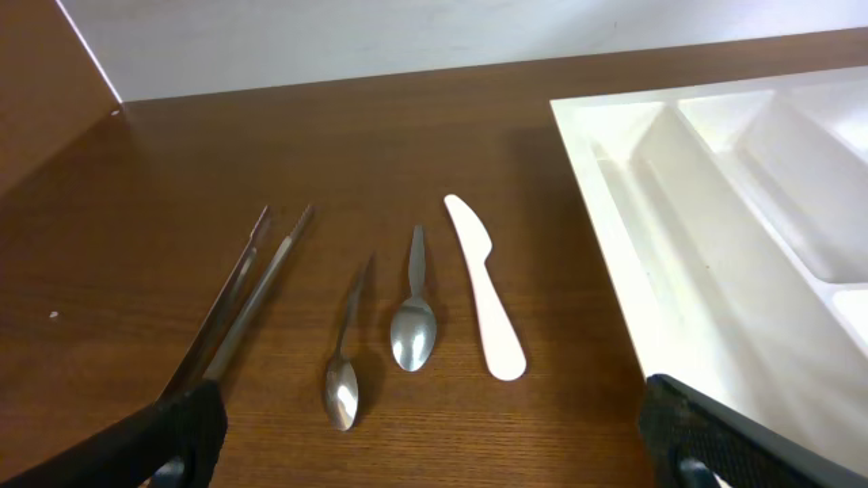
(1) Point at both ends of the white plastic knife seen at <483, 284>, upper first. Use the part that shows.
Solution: <459, 192> and <508, 380>
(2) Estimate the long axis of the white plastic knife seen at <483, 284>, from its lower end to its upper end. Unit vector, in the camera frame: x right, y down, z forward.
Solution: x=-0.11, y=-0.68, z=0.73
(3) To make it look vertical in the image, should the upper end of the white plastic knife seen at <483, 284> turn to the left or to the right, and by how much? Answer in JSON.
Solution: {"turn": "right", "degrees": 15}
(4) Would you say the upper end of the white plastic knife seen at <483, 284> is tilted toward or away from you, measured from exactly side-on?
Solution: Away
